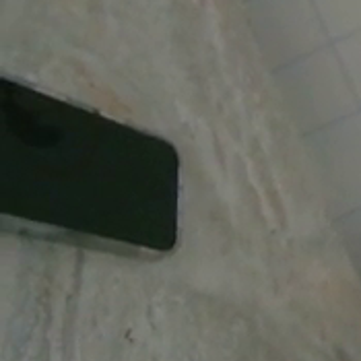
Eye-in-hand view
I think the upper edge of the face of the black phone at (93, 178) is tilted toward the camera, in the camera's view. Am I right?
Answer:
no
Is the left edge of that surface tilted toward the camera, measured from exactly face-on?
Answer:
yes
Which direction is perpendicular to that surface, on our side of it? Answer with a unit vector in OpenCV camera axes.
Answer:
[0.74, -0.31, -0.59]
